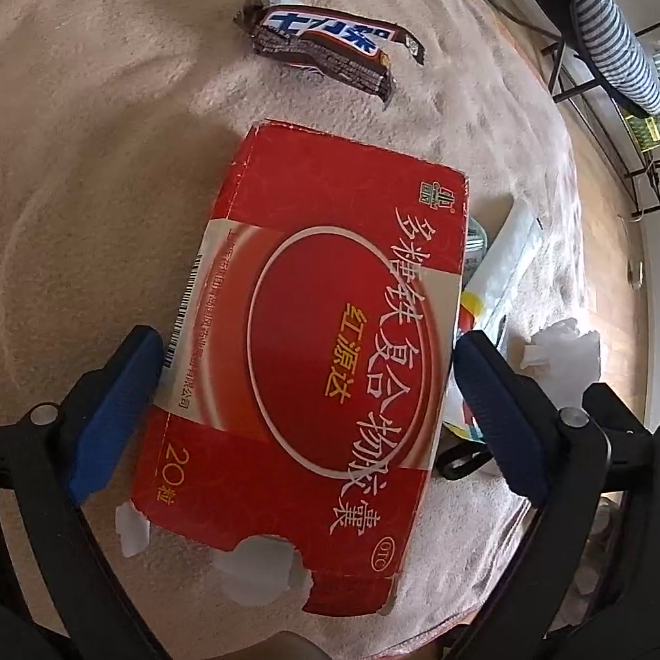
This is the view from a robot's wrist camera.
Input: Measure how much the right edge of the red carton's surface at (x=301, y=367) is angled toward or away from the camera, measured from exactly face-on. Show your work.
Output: Normal (right, down, forward): (0.12, -0.13, -0.98)
Result: 3 degrees away
